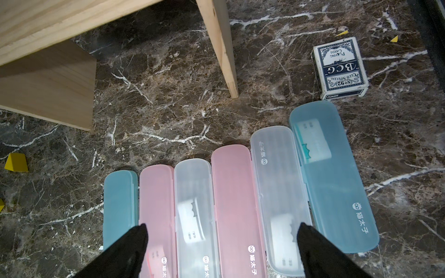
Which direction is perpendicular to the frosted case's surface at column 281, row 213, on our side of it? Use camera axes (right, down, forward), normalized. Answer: x=-0.24, y=-0.22, z=-0.95
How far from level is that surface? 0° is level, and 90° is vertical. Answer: 1 degree
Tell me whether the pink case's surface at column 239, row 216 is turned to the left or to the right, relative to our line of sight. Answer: left
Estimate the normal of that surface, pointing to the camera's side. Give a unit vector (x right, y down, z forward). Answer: x=-0.24, y=-0.23, z=-0.94
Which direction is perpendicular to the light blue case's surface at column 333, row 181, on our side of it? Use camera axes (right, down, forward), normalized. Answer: x=-0.25, y=-0.22, z=-0.94
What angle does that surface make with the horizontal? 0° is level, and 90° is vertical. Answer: 1 degree
